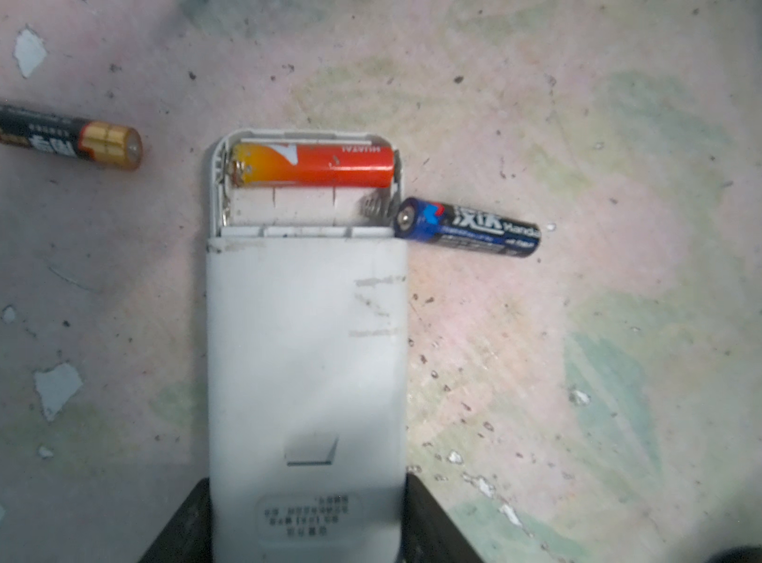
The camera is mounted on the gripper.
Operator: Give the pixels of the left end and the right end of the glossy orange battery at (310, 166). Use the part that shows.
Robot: (226, 165) and (394, 166)
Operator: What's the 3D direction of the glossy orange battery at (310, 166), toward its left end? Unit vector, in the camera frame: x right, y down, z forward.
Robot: [-0.96, 0.00, -0.28]
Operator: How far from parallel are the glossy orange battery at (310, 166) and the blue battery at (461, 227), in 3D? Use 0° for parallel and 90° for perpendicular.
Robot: 10 deg.
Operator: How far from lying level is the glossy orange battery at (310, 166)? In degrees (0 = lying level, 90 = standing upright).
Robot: 1 deg.
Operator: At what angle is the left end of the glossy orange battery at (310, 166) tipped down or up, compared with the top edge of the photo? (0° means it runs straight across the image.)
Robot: 0 deg.
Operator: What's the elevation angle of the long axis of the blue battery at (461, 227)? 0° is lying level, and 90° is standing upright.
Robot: 6 deg.
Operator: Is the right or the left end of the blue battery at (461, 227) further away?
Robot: Right.
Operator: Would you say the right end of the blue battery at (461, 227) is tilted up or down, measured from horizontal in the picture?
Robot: Down.
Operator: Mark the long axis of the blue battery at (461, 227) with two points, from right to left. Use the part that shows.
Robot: (539, 243) and (394, 214)
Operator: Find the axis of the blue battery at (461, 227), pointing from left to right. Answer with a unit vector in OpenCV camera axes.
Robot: [0.93, 0.16, 0.34]
